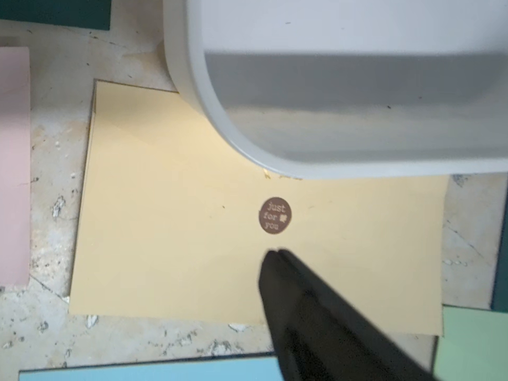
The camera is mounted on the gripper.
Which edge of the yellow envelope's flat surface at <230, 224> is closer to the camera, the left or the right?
Left
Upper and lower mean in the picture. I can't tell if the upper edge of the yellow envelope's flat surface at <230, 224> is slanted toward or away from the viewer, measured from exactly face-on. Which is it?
Toward
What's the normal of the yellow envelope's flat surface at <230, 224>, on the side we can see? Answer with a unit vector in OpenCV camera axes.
x=0.50, y=0.28, z=-0.82
